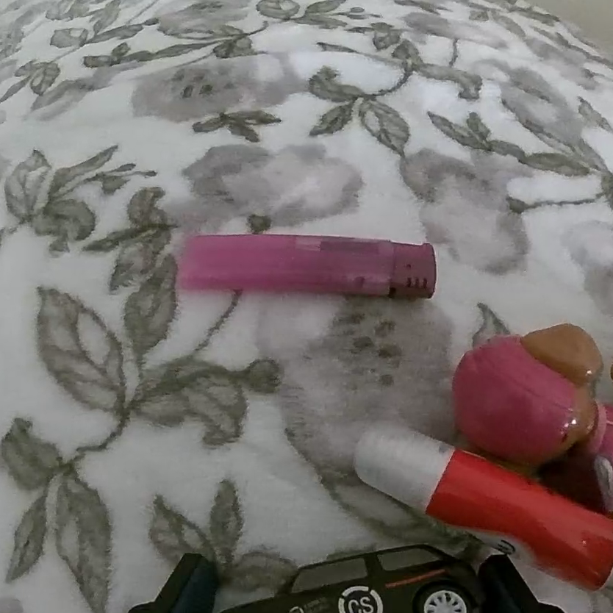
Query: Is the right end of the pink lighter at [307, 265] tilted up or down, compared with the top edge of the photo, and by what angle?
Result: 2° down.
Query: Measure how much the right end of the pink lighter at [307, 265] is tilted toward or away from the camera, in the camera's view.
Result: 1° toward.
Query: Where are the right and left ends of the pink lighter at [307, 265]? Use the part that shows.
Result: [437, 274] and [178, 266]
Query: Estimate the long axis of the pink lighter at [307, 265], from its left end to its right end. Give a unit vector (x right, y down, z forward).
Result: [1.00, 0.04, -0.01]
